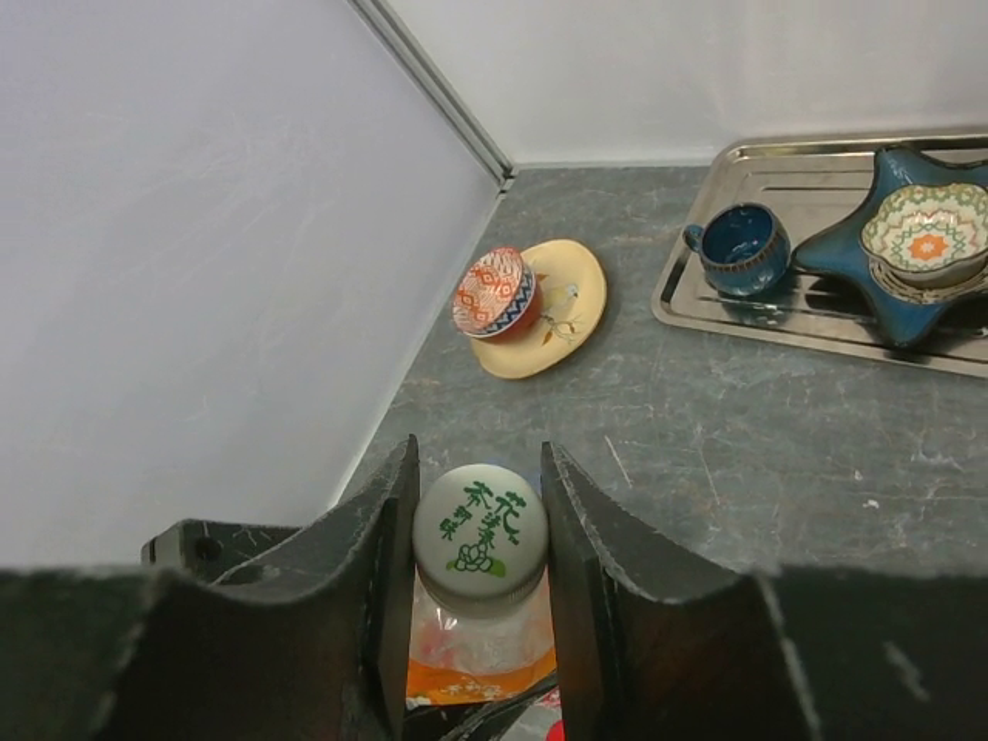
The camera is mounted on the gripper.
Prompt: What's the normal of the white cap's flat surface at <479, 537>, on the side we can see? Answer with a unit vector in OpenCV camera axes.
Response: [-0.01, -0.57, -0.82]

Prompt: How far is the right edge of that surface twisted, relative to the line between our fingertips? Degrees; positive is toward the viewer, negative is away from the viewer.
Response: 1

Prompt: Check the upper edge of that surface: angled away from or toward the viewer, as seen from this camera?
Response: away

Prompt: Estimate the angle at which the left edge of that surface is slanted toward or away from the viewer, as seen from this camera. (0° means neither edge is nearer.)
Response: 2 deg away

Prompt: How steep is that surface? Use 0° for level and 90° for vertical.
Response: 33 deg

